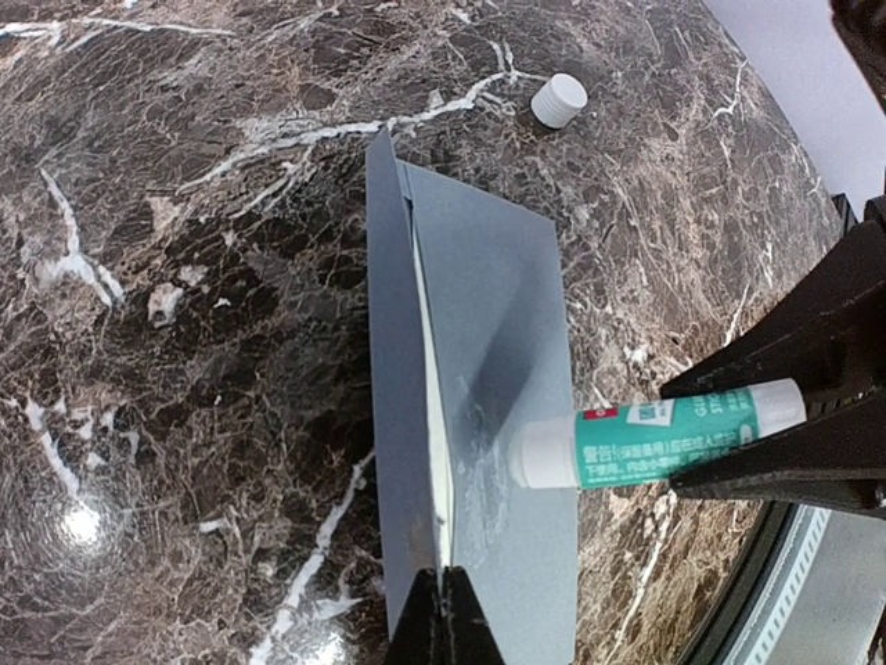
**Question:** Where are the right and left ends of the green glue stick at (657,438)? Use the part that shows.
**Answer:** (802,397) and (510,469)

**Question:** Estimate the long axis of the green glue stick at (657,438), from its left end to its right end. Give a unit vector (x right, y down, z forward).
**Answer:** x=0.89, y=-0.26, z=-0.38

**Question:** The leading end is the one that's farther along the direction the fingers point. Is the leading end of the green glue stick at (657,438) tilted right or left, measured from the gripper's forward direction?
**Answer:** Left.

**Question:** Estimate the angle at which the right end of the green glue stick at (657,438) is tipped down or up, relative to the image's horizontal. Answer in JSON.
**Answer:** {"direction": "up", "degrees": 14}

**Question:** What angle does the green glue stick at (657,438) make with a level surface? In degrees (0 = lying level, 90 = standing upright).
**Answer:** 48°.

